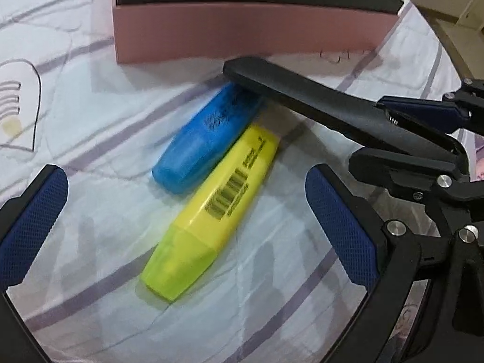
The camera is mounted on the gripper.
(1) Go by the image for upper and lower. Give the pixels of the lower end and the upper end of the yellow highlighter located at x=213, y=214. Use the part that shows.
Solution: x=156, y=295 and x=265, y=128
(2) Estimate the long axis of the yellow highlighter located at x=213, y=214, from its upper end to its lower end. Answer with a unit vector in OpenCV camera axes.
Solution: (-0.43, 0.76, -0.48)
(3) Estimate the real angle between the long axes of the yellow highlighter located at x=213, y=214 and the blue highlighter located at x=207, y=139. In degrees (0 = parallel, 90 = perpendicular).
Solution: 6 degrees
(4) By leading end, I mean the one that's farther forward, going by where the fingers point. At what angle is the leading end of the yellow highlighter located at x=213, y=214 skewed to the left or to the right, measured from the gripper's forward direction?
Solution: to the right by 36 degrees
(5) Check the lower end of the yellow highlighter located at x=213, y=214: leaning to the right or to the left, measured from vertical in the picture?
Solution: to the left
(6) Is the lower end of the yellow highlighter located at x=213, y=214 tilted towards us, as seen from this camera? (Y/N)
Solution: Y
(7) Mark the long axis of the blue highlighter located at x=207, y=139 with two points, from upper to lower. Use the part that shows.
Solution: x=250, y=87 and x=163, y=189
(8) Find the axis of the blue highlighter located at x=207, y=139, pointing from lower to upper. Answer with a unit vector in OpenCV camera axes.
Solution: (0.51, -0.74, 0.43)
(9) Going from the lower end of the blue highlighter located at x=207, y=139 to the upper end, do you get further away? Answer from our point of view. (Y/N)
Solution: Y
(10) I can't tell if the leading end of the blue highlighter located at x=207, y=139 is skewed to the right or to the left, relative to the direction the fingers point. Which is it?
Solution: to the right
